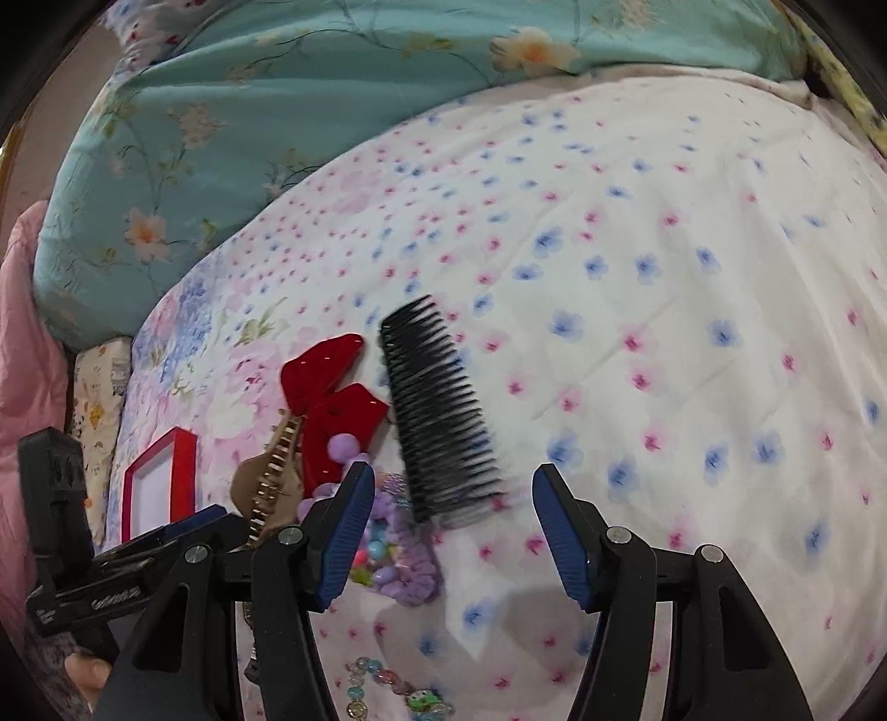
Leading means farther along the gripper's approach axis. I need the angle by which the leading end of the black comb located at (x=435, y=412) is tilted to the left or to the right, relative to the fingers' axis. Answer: Left by 16 deg.
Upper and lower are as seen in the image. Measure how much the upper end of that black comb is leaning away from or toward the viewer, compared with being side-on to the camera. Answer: Away by 36 deg.
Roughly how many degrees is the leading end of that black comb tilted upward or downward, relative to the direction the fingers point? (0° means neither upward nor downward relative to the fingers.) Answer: Up by 38 deg.
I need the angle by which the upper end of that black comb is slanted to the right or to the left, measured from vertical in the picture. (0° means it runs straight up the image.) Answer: Left by 13 deg.
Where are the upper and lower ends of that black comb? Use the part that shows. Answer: (x=410, y=299) and (x=462, y=524)
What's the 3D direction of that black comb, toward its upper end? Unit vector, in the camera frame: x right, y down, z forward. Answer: (-0.20, -0.74, 0.64)
